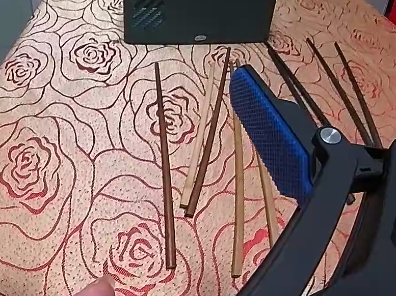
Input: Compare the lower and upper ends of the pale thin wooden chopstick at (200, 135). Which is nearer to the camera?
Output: Lower.
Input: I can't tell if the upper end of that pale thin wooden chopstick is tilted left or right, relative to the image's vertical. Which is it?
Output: Right.
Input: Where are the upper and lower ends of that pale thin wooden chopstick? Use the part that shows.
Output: (213, 61) and (182, 207)
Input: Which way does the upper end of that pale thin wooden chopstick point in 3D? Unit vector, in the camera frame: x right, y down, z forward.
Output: x=0.14, y=-0.77, z=0.62
